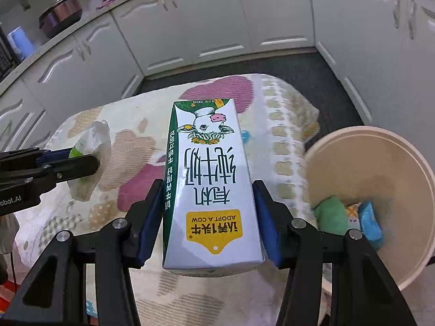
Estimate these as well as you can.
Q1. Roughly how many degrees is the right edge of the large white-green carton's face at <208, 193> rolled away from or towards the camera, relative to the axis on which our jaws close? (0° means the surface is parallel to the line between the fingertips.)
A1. towards by 4 deg

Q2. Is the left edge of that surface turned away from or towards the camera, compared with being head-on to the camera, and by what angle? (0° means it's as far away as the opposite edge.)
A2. away by 4 deg

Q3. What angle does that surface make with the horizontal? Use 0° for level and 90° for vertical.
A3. 14 deg

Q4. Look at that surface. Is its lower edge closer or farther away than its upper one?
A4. closer

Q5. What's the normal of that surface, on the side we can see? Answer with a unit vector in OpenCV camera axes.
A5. x=-0.02, y=-0.54, z=-0.84

